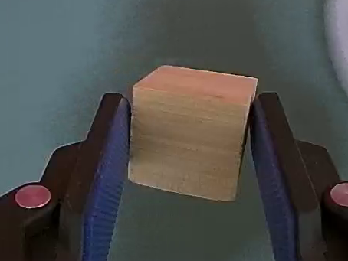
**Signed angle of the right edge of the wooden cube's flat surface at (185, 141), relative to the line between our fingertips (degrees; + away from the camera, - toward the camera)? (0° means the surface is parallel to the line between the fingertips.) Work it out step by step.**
Normal (right, down, forward): (-0.31, 0.44, -0.84)
Line between the fingertips: (1.00, 0.01, -0.03)
Result: -16

